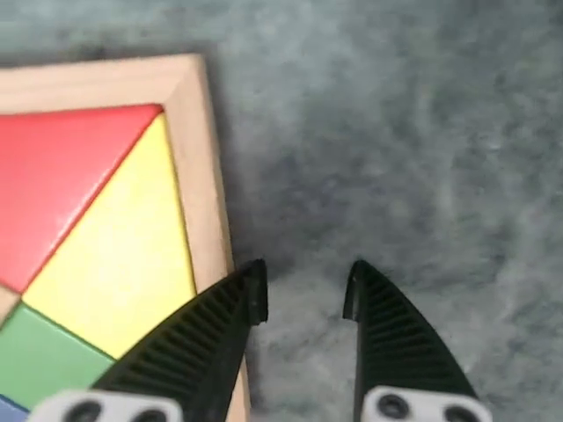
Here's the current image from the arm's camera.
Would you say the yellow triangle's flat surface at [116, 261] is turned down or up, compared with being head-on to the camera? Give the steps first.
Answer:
Normal (right, down, forward): [-0.04, 0.36, -0.93]
Result: Down.
